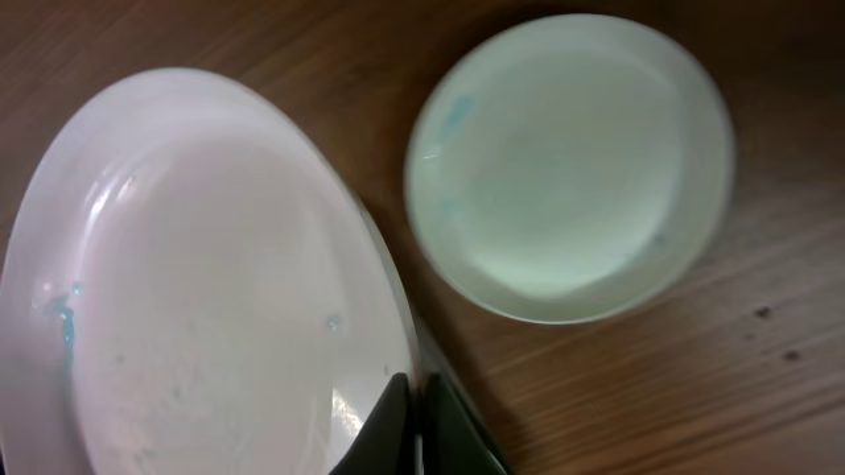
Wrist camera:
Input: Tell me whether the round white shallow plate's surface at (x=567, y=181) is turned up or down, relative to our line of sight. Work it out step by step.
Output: Normal (right, down, forward): [-0.06, 0.34, -0.94]
Result: down
